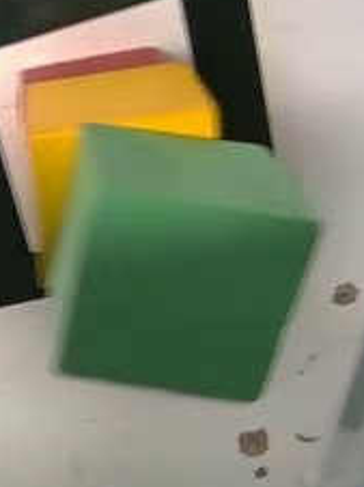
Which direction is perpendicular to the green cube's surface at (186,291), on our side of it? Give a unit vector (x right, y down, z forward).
x=0.12, y=0.42, z=-0.90
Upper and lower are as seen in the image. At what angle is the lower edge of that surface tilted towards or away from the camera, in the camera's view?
away from the camera by 28 degrees
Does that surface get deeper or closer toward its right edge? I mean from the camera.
deeper
